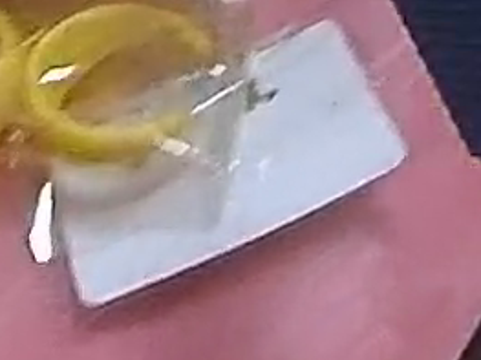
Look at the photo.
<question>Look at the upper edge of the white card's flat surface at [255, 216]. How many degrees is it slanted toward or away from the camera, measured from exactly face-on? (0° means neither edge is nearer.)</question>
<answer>away by 17 degrees</answer>
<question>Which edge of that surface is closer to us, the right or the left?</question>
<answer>right</answer>
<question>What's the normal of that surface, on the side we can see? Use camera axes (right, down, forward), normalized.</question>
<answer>x=-0.23, y=-0.32, z=-0.92</answer>
